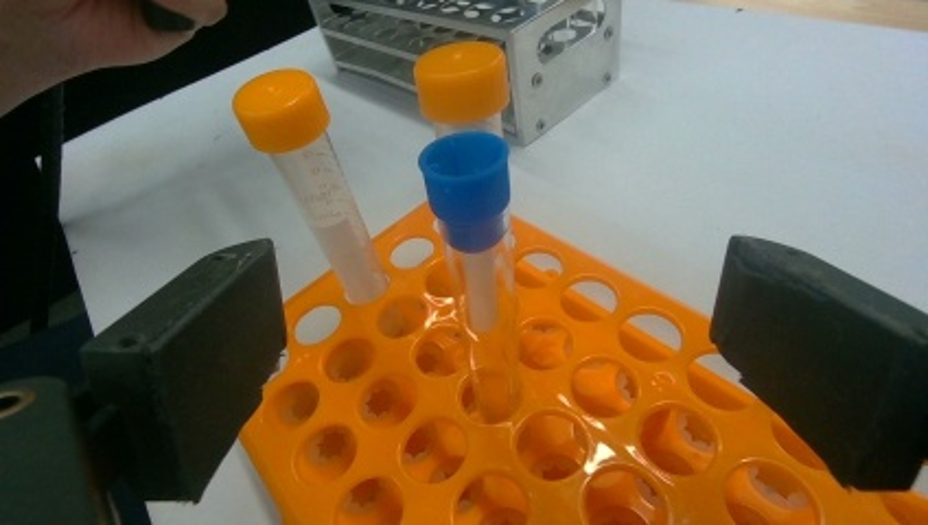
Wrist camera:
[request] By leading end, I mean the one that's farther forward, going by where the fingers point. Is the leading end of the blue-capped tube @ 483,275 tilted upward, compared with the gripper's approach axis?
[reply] no
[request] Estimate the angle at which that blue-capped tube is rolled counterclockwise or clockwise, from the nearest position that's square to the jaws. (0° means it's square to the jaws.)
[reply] counterclockwise by 9 deg
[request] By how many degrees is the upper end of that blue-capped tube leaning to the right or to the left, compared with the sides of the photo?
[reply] to the left by 8 deg
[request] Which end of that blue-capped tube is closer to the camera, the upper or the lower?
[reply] the upper end
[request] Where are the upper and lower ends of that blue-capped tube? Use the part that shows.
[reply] 462,132 and 503,420
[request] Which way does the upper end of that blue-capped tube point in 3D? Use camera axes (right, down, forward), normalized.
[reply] x=-0.12, y=-0.68, z=-0.72
